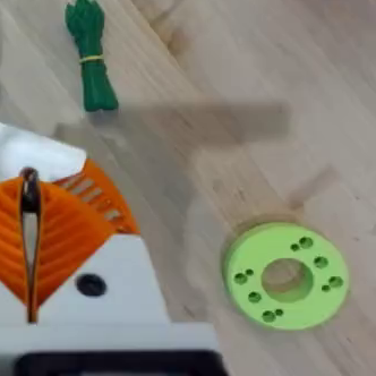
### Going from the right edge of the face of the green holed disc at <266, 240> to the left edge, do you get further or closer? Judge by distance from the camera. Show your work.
Normal (right, down, forward): [0.15, 0.21, -0.97]
Result: closer

